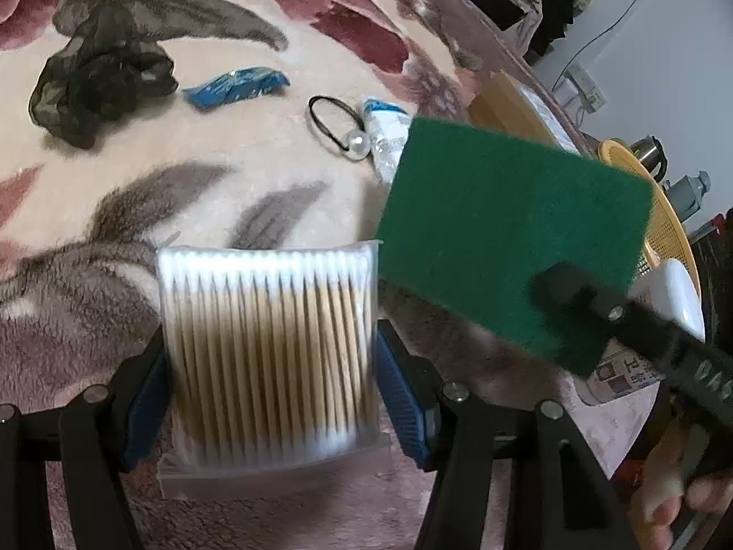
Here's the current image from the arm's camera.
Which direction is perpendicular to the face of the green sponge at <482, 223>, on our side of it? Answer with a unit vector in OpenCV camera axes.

(-0.55, 0.07, -0.83)

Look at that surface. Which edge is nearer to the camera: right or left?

The right edge.

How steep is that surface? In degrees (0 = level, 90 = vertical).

66°.

